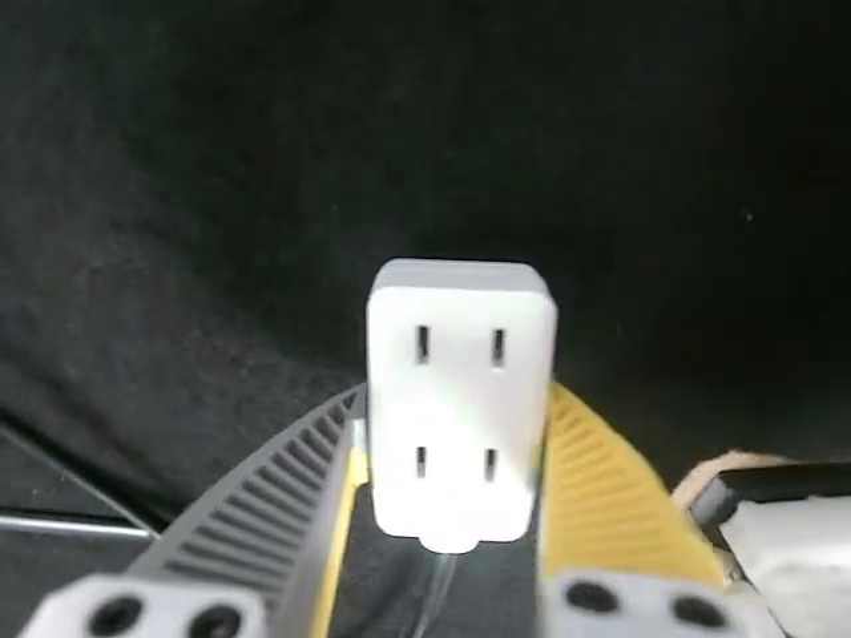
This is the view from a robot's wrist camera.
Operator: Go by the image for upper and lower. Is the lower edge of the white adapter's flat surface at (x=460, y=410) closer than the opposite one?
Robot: Nope.
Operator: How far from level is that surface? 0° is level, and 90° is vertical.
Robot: 3 deg.
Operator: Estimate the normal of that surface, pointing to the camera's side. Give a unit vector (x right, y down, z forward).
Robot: (-0.03, 0.39, -0.92)
